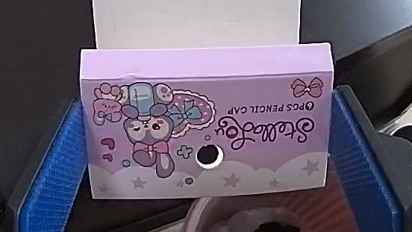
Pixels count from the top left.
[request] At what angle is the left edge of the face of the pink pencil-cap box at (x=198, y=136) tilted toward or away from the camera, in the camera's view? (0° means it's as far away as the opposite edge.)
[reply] 4 deg toward the camera
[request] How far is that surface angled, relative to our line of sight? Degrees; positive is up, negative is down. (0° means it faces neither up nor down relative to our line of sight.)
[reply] -24
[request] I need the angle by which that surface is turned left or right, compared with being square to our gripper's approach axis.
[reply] 5 deg right
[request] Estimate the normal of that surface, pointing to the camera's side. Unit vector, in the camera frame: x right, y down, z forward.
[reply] [0.09, 0.37, -0.92]
